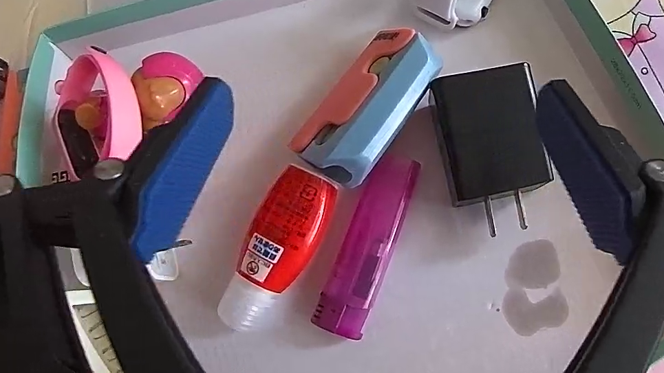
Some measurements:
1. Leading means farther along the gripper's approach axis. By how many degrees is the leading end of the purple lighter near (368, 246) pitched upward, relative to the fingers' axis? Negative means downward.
34
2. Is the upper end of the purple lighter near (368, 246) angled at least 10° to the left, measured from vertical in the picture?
no
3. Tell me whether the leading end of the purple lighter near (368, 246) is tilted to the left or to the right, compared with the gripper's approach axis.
right
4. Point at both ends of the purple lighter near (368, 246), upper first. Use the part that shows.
(401, 156) and (332, 333)
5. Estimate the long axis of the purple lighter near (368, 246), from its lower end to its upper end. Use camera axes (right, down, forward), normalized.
[0.37, -0.92, 0.14]
